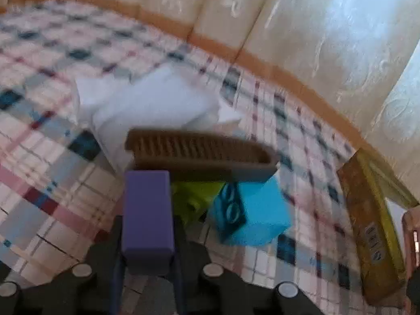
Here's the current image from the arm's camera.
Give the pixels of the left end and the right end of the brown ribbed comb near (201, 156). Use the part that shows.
(124, 147) and (277, 166)

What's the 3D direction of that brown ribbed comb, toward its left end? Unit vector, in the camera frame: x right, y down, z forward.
[-0.85, -0.10, -0.52]

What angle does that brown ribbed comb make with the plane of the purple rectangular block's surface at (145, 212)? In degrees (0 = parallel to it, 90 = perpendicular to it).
16°

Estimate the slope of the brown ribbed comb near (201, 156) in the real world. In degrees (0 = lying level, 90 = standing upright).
0°

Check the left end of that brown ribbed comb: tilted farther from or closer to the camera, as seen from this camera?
closer

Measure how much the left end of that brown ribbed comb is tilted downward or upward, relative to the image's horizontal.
up by 7°

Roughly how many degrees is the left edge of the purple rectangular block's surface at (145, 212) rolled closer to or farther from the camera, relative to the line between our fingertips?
0°

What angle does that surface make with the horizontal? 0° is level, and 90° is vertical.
16°

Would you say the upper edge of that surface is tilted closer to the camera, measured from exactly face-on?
no

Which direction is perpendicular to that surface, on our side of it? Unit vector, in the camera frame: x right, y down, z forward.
[0.21, -0.63, -0.74]

